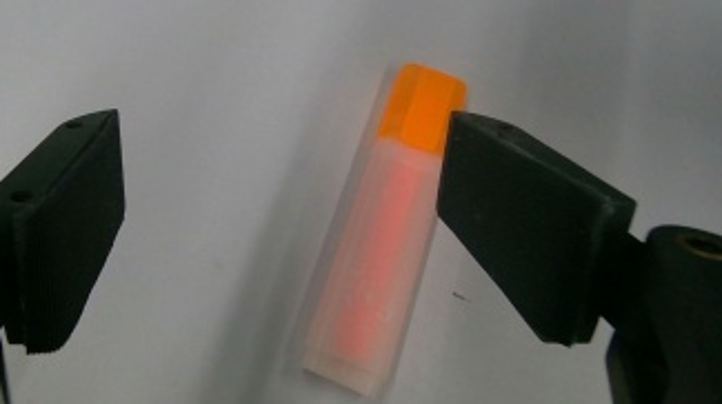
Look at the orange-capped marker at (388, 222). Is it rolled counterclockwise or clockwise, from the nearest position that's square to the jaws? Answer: Clockwise.
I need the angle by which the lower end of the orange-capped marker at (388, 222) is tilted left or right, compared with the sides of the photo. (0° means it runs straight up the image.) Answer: 15 degrees left.
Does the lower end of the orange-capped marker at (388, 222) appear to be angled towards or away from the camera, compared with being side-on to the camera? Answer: Towards the camera.
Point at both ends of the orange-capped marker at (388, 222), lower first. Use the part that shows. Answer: (345, 386) and (429, 67)
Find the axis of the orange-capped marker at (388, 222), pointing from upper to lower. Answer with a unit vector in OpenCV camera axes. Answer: [-0.27, 0.93, -0.23]
